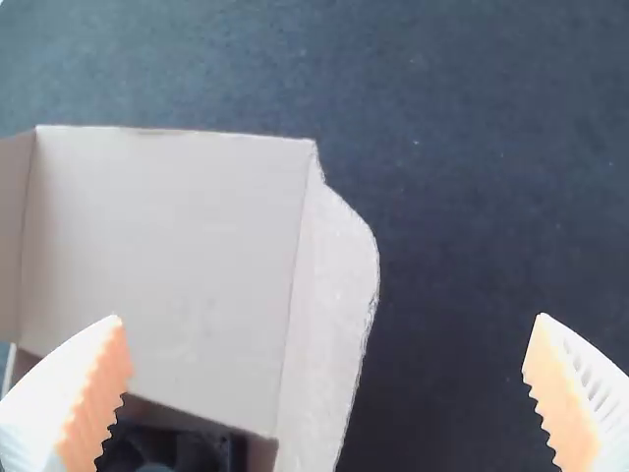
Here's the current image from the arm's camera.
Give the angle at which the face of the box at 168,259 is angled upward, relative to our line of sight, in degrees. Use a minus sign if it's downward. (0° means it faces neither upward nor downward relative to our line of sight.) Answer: -3
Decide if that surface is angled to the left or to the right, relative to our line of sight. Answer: To the left
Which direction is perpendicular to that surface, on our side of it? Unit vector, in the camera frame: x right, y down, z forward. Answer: [-0.20, 0.01, -0.98]
